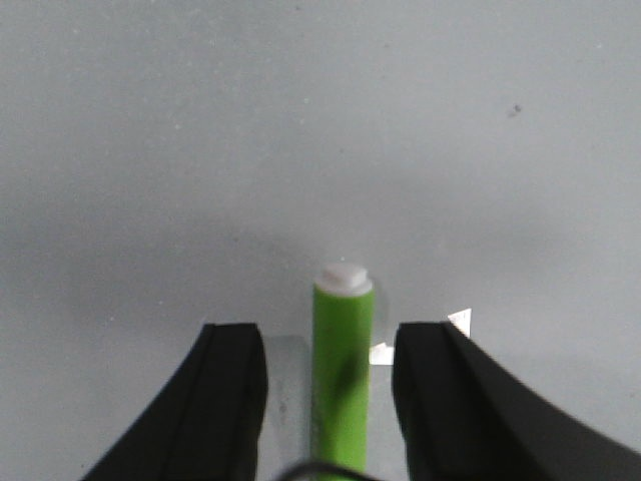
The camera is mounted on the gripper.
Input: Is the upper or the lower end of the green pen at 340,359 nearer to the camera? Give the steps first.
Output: Ends: lower 335,468; upper 345,263
Axis, upper to lower (right, down, forward): x=-0.03, y=0.97, z=0.26
Result: the upper end
